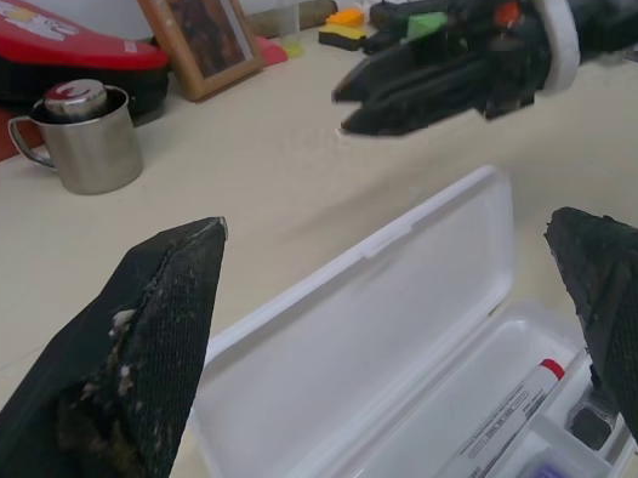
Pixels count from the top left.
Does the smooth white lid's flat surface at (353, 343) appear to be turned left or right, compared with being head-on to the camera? Right
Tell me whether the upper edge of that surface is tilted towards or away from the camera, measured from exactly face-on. Towards
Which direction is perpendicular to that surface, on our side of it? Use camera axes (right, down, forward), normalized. [0.62, 0.36, -0.70]
